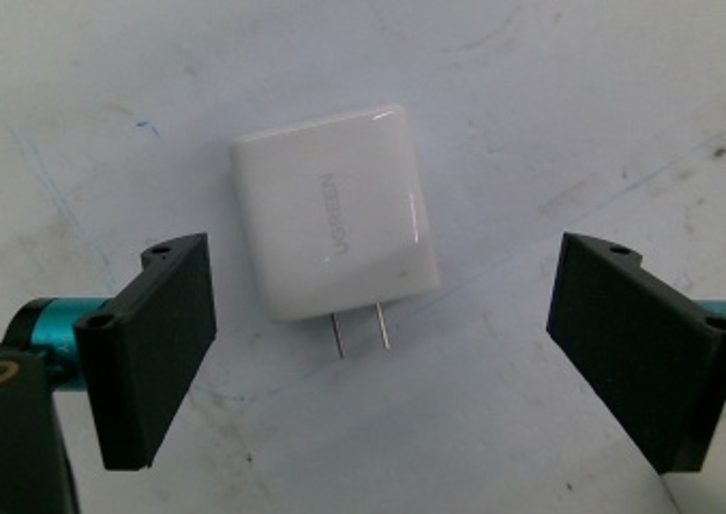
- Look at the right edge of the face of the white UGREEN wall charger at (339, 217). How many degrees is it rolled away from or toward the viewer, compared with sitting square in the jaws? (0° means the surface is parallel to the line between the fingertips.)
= 0°.
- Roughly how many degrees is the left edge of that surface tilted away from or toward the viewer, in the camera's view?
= 0°.
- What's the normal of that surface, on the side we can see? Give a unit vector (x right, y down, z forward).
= x=0.05, y=0.05, z=-1.00
